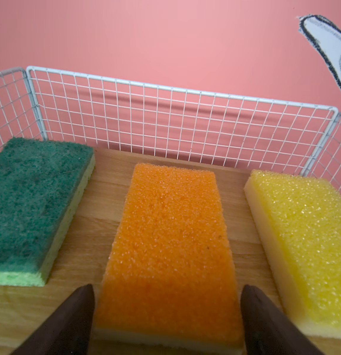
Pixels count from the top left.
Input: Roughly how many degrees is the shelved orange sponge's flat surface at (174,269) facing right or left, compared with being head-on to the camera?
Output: Right by 8 degrees
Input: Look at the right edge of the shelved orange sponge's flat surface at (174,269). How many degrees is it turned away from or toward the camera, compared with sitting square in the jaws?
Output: Away from the camera by 5 degrees
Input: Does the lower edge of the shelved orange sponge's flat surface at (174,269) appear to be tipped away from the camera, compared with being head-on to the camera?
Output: No
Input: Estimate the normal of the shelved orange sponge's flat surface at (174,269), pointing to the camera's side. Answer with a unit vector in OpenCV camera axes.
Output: [0.10, -0.77, -0.63]
